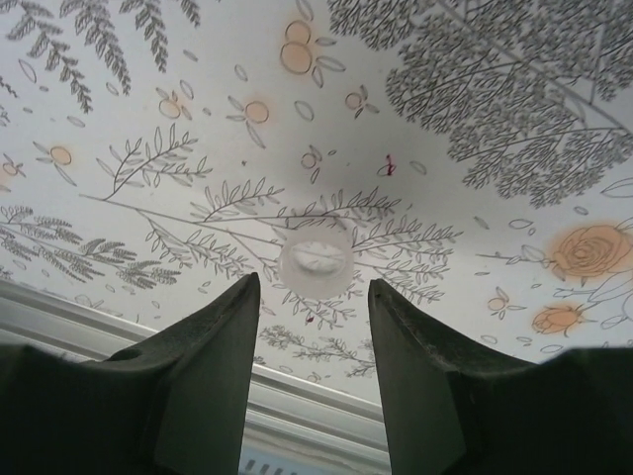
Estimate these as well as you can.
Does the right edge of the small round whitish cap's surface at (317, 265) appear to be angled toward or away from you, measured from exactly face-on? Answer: Toward
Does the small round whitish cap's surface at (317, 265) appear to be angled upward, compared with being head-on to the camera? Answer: No
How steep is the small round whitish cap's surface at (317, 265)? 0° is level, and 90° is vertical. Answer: 0°
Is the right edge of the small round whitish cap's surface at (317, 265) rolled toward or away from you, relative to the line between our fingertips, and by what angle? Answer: 6° toward
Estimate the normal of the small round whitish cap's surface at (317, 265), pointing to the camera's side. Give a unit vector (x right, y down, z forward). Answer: x=-0.11, y=0.54, z=-0.83
